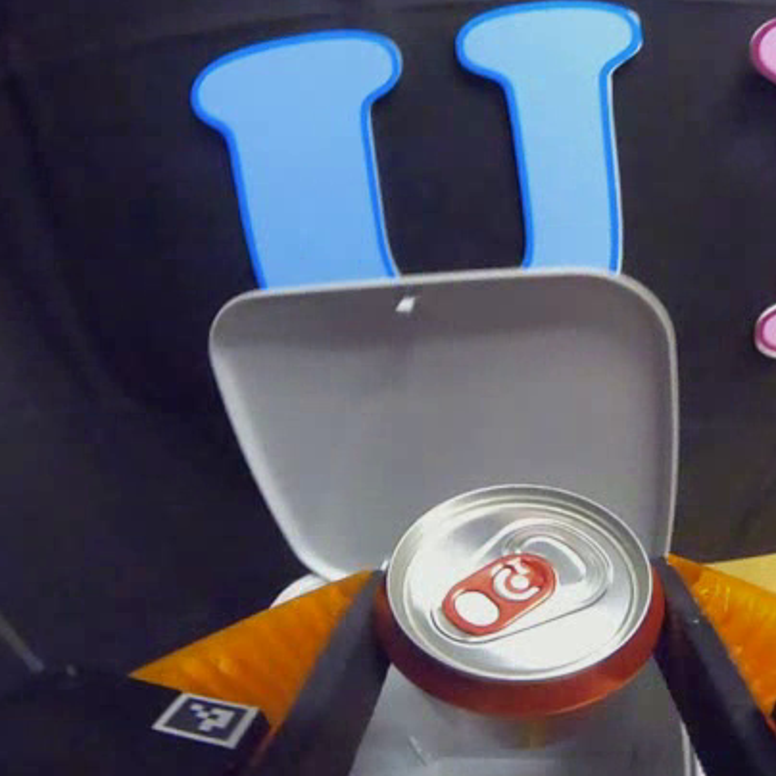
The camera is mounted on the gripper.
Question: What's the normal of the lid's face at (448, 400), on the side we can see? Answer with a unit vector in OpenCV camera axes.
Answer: x=-0.27, y=0.54, z=-0.80

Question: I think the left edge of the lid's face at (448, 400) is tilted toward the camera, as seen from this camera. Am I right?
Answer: Nope.

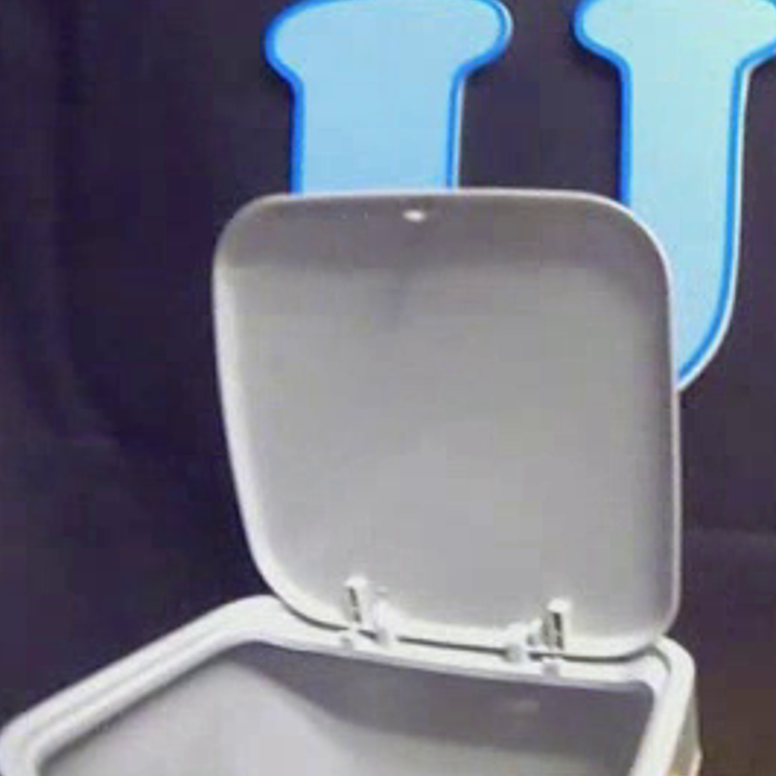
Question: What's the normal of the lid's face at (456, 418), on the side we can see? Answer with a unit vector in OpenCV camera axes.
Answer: x=-0.43, y=0.32, z=-0.84

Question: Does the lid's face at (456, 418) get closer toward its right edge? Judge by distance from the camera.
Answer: Yep.

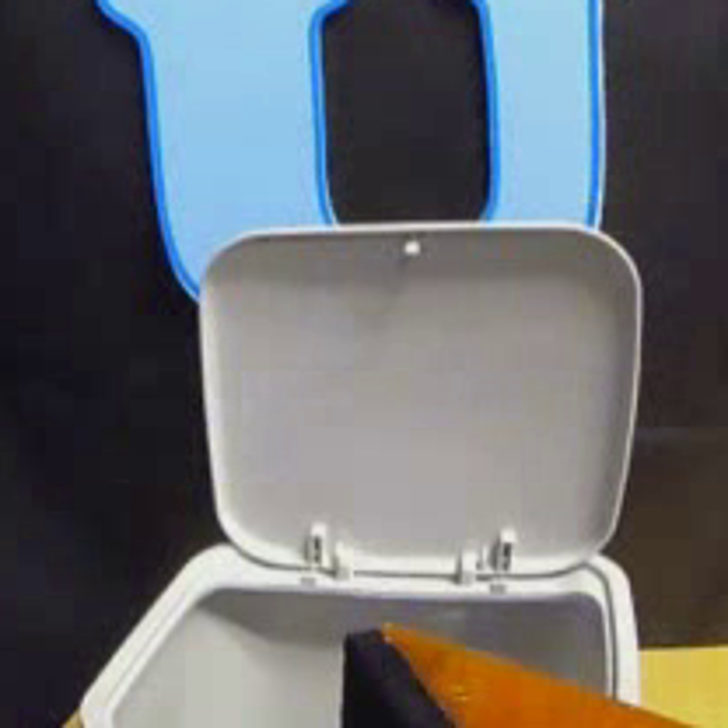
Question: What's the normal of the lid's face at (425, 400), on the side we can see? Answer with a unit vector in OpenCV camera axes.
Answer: x=-0.13, y=0.50, z=-0.85

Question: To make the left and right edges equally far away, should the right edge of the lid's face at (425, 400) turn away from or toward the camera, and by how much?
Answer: Turn it 6 degrees away from the camera.

